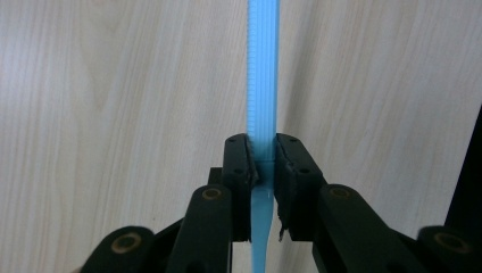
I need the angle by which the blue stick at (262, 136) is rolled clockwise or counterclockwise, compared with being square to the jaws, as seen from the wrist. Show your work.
Ends: upper (262, 0); lower (262, 272)
Axis, lower to upper (right, down, forward): (-0.02, -0.98, -0.19)
Fingers: (0.00, -0.30, 0.95)
Result: 1° CCW
